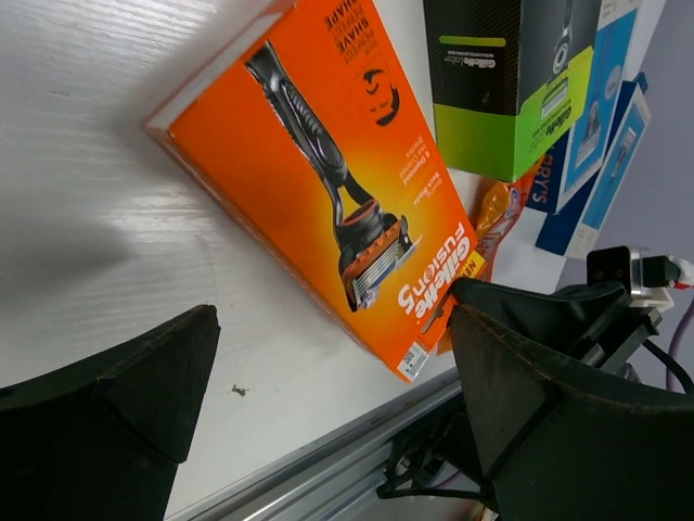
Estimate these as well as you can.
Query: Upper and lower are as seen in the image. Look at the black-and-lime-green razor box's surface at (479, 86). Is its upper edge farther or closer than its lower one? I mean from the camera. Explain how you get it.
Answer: Normal (right, down, forward): (-0.66, 0.61, -0.44)
Result: Closer.
